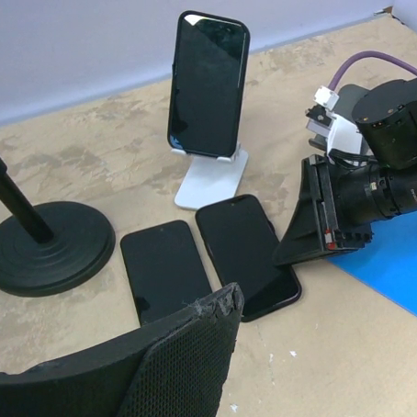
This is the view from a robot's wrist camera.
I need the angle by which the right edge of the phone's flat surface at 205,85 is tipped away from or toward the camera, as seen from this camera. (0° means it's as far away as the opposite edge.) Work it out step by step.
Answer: Normal (right, down, forward): [-0.27, 0.18, -0.95]
Result: toward by 15 degrees
